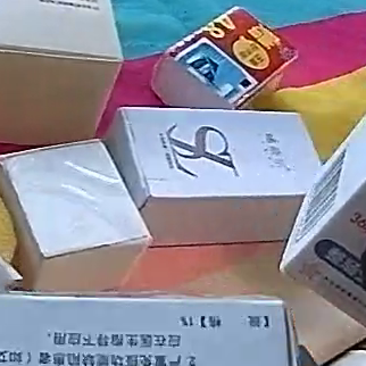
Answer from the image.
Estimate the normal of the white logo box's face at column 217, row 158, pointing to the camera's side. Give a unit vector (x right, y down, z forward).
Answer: (0.38, -0.56, -0.74)
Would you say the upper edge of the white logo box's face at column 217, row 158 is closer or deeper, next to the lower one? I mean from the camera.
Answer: deeper
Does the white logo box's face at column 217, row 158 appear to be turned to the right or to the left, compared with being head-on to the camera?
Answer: to the right
